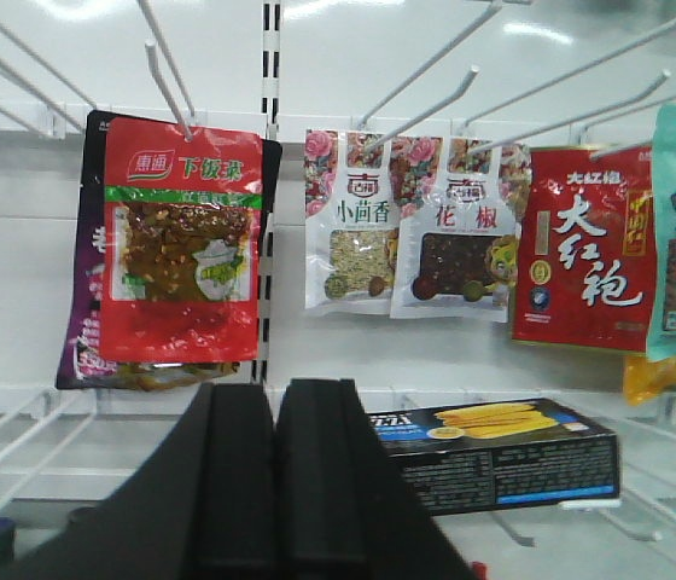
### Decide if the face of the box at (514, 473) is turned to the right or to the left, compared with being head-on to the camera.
right

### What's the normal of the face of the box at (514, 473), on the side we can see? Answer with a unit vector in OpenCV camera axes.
(0.16, 0.02, -0.99)

